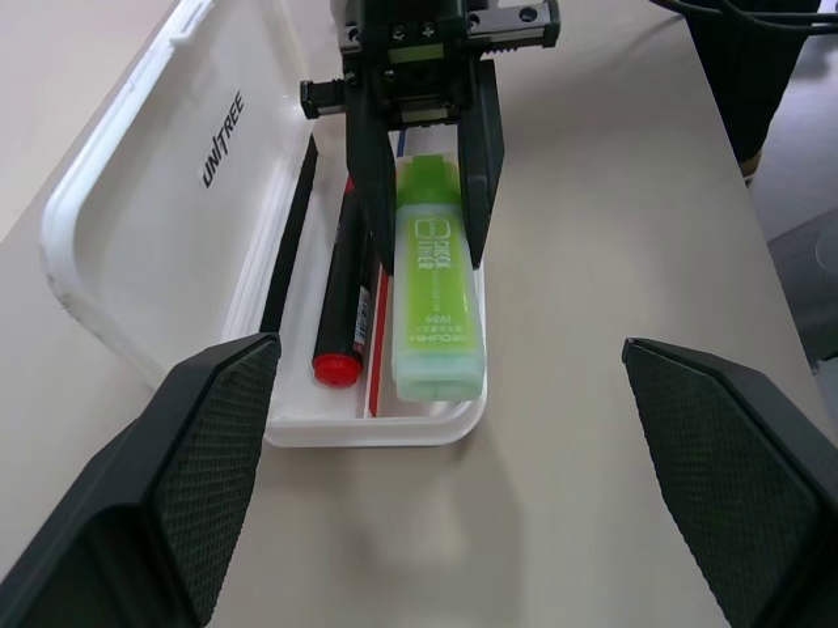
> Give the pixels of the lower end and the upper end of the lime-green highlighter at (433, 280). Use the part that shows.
(441, 402) and (423, 155)
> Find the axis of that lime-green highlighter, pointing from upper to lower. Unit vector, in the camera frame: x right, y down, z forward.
x=0.04, y=0.81, z=-0.58
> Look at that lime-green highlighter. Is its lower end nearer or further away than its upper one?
Nearer
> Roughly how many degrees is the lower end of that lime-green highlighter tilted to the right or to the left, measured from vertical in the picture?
4° right
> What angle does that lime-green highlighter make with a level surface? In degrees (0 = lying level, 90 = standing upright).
0°
